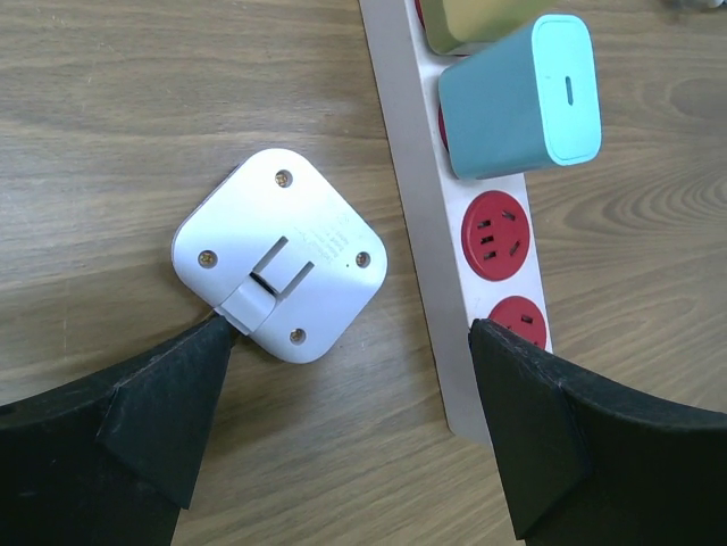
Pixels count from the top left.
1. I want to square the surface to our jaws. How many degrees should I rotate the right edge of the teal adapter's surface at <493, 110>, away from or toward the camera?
turn it 58° away from the camera
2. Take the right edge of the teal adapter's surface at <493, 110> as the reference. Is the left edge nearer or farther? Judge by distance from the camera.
farther
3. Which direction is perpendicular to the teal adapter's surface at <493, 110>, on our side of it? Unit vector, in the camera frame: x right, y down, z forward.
[-0.85, 0.24, -0.46]
